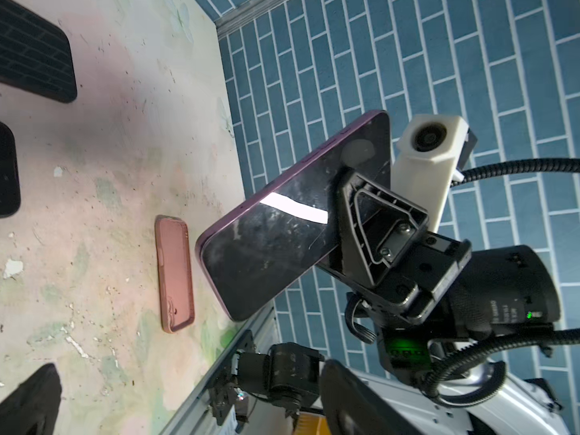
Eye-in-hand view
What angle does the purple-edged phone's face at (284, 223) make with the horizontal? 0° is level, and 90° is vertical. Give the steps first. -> Normal (right, down, forward): (0.64, 0.30, -0.70)
Up: (0.97, -0.16, -0.20)
Result: 44 degrees
